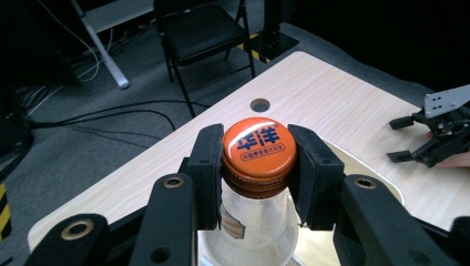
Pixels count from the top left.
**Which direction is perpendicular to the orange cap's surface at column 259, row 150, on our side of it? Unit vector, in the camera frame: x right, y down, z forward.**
(-0.04, -0.67, -0.74)

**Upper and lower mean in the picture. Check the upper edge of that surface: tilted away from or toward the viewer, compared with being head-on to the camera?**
away

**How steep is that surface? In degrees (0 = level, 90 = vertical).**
6°

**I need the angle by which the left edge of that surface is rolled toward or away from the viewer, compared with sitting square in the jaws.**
away by 2°

